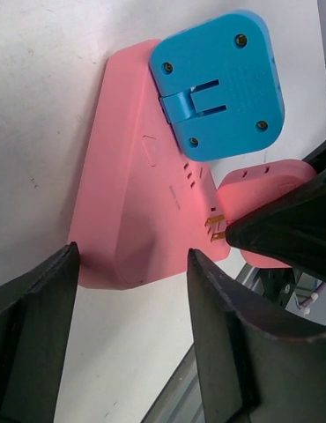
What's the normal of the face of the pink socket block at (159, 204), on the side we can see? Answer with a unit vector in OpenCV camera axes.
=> (0.82, -0.02, -0.57)
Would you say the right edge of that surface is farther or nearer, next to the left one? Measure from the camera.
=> farther
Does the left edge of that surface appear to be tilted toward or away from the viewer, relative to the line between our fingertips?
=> toward
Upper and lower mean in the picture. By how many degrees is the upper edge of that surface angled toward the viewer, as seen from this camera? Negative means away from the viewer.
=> -3
